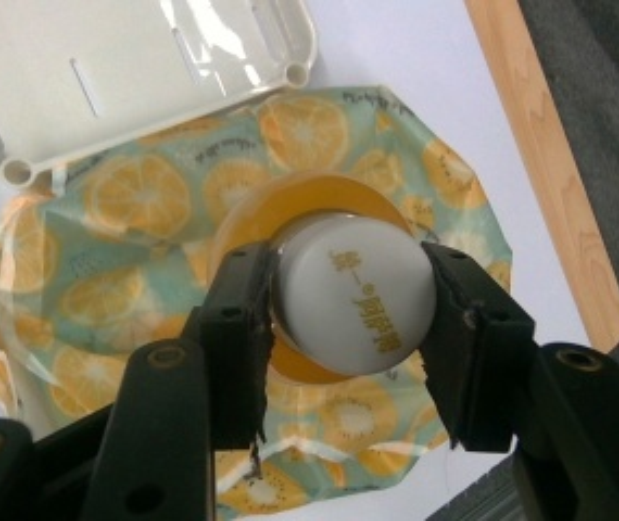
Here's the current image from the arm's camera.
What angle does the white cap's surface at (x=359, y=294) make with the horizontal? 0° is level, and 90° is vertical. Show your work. Normal (right, down, forward): (0.12, -0.05, -0.99)
Up: (0.34, 0.02, -0.94)
Result: 13°
